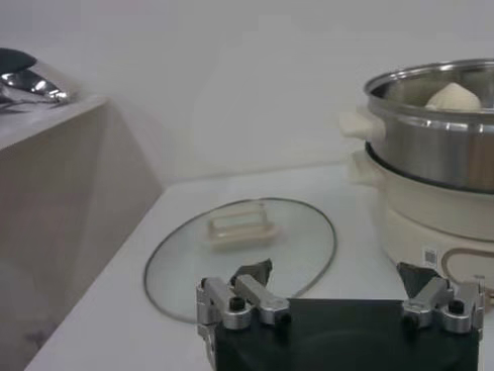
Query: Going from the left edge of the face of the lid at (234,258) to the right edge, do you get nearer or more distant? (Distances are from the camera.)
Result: Nearer.
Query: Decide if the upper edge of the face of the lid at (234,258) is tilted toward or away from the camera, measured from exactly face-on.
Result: Away from the camera.
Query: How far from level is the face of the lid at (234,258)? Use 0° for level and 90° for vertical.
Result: 1°.
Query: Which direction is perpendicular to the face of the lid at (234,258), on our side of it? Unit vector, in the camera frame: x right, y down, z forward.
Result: [-0.20, -0.87, -0.45]
